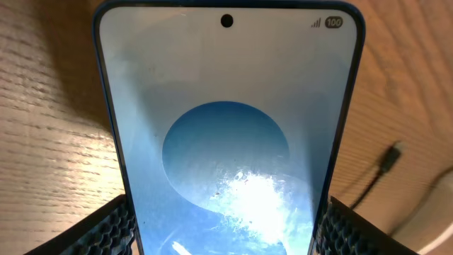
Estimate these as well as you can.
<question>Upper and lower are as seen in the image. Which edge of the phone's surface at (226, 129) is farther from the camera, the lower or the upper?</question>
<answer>Lower</answer>
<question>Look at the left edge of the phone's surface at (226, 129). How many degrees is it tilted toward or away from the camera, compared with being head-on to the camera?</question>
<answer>2 degrees away</answer>
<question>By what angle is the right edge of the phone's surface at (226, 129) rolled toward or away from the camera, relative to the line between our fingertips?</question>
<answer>1 degree toward</answer>
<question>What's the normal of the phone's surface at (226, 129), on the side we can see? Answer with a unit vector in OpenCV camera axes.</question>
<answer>[-0.03, 0.37, -0.93]</answer>
